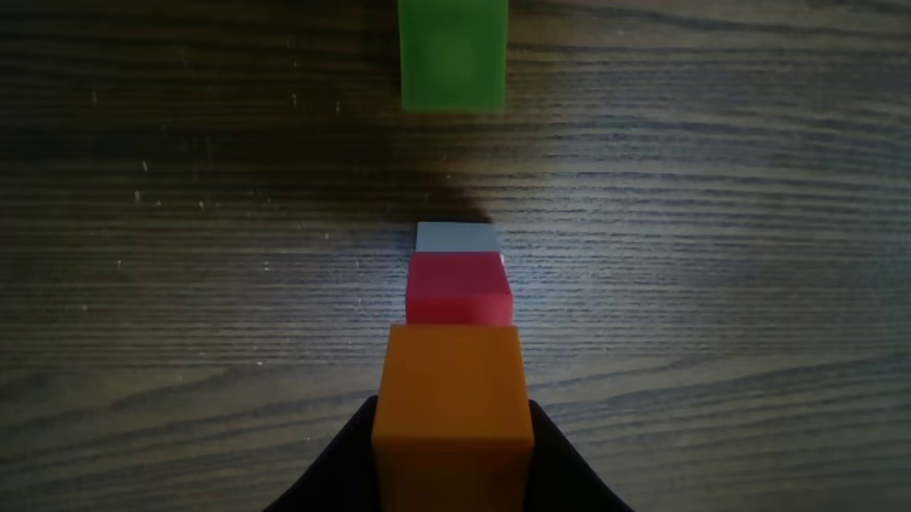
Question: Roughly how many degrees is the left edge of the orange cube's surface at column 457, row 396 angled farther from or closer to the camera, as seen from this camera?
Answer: 3° closer.

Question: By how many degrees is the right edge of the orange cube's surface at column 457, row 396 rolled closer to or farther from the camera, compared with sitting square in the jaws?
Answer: 3° farther.

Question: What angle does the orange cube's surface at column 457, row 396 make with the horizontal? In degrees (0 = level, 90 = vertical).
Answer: 78°.

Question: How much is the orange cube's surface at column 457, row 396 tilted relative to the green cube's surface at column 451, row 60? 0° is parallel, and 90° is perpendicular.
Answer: 77°.

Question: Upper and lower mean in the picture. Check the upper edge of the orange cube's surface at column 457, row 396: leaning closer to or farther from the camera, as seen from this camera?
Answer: Farther.

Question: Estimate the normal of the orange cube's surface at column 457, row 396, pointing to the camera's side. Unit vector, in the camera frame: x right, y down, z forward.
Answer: [0.04, -0.82, -0.58]

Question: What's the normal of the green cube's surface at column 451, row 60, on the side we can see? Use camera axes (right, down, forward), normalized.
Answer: [0.06, 0.38, -0.92]

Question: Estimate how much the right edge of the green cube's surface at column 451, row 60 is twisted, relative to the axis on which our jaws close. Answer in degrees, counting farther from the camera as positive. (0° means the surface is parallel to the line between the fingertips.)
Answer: 6

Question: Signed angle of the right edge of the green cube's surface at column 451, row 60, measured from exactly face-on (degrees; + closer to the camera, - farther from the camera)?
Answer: -3

